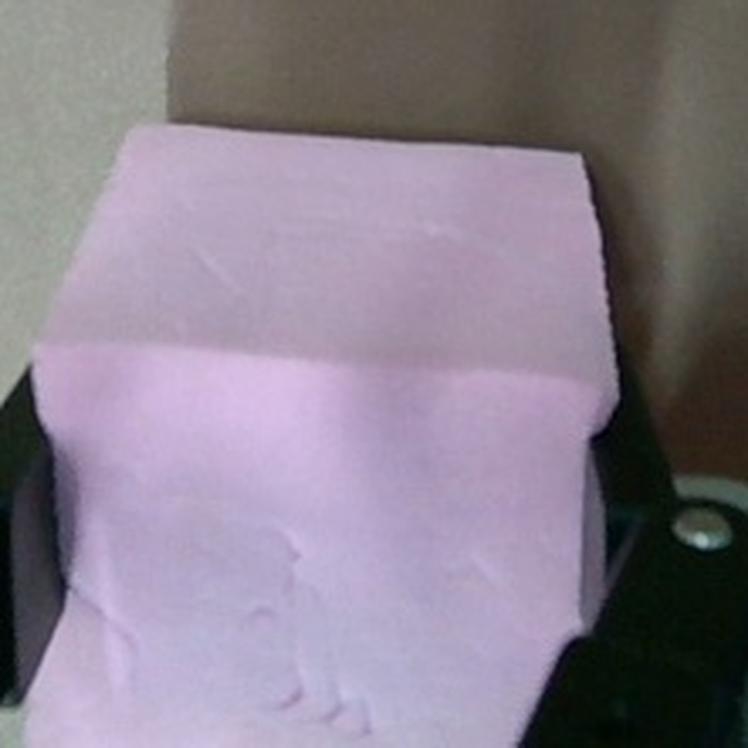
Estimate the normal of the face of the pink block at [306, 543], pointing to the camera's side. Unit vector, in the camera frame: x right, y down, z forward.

x=-0.03, y=0.54, z=-0.84

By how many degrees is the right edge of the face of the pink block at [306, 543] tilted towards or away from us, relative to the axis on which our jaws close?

0 degrees

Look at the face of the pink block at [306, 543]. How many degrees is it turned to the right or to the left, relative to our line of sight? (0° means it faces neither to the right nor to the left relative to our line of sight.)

Left by 5 degrees

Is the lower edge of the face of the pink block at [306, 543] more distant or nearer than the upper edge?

More distant

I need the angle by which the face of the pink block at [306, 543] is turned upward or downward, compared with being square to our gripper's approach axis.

Down by 9 degrees

